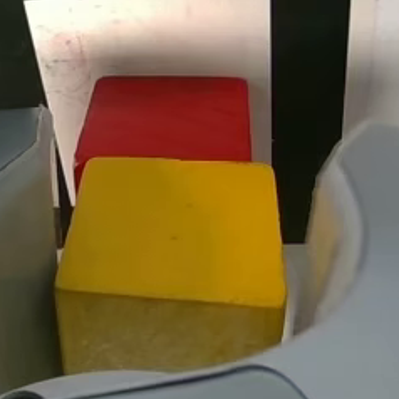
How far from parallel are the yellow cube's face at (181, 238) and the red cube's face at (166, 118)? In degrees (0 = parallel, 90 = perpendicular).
3 deg
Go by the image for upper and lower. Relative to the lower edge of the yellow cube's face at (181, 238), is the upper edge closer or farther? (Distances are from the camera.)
Farther
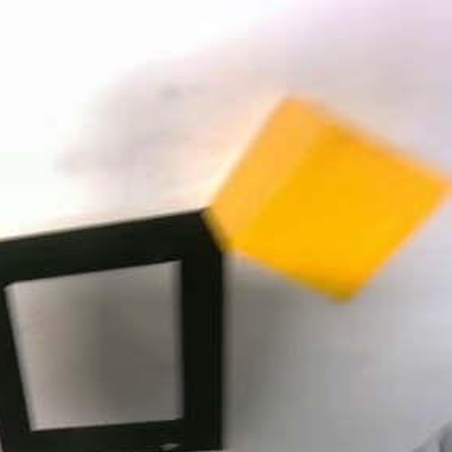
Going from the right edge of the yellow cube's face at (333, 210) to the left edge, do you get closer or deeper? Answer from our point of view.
Closer
